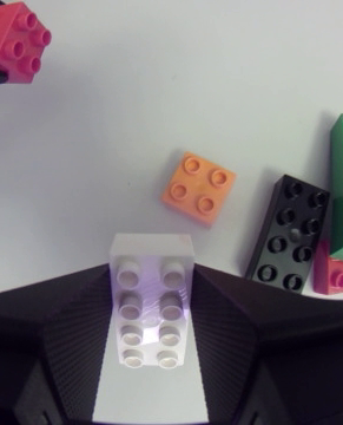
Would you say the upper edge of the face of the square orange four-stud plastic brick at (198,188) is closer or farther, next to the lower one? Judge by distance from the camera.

farther

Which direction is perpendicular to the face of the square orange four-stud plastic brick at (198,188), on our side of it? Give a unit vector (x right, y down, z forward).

x=-0.10, y=-0.19, z=-0.98

